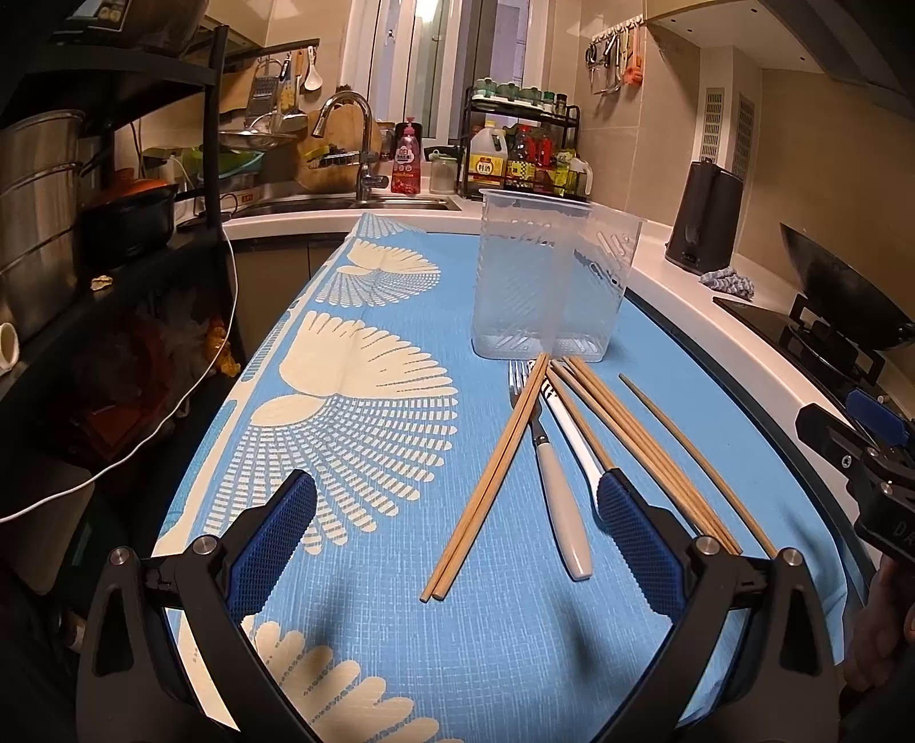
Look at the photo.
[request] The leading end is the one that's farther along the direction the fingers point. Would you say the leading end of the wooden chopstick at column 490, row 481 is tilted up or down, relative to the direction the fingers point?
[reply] Up
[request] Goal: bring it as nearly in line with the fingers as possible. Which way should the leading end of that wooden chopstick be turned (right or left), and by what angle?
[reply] Turn it left by 26 degrees
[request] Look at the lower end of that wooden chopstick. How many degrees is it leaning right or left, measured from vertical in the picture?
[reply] Left by 26 degrees
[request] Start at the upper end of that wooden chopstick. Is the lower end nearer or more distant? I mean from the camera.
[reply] Nearer
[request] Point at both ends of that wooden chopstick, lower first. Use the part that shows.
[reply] column 427, row 603 and column 546, row 354
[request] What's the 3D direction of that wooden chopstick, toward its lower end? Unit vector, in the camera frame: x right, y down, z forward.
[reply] x=-0.41, y=0.52, z=-0.75
